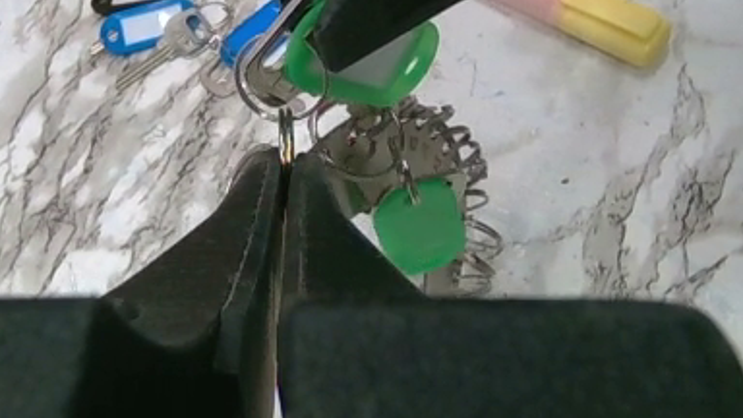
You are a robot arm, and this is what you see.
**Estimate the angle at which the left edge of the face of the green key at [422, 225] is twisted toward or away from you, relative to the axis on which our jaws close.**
6° away from me

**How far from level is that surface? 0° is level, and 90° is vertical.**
34°

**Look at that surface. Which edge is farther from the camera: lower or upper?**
the lower edge

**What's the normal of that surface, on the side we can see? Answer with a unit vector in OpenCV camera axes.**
(-0.05, 0.15, -0.99)

